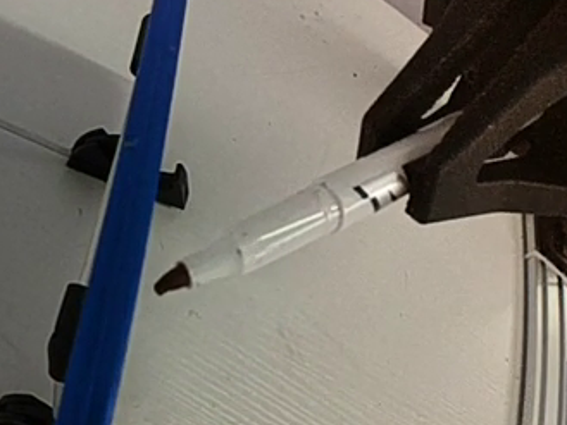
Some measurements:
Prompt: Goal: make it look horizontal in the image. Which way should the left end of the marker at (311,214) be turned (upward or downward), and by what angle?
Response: Turn it 29 degrees up

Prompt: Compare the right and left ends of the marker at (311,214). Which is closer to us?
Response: Left

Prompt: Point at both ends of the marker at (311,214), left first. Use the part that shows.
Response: (158,296) and (461,126)

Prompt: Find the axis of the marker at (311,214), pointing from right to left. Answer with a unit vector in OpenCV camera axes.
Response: [-0.76, 0.41, -0.50]

